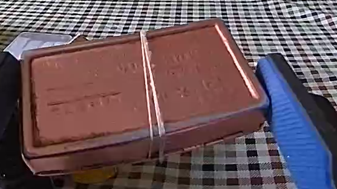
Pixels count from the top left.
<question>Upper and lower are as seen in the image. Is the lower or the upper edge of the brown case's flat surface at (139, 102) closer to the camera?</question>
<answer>Lower.</answer>
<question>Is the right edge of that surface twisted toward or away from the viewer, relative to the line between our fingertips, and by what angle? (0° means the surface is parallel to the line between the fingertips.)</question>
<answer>Toward by 2 deg.</answer>
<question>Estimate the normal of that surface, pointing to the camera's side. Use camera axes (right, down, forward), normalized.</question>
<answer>[0.03, -0.58, -0.82]</answer>
